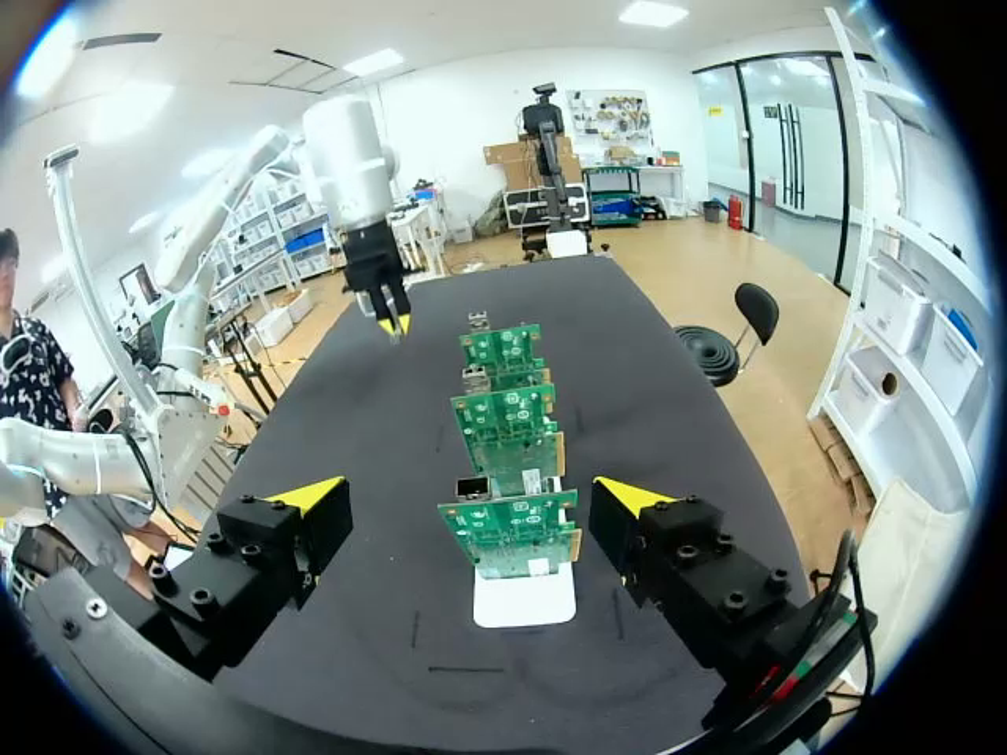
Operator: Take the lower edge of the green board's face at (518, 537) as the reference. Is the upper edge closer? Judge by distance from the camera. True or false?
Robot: True
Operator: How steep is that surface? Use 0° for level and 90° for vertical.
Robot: 90 degrees
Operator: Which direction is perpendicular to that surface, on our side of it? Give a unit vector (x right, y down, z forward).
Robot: [0.04, 0.61, -0.79]
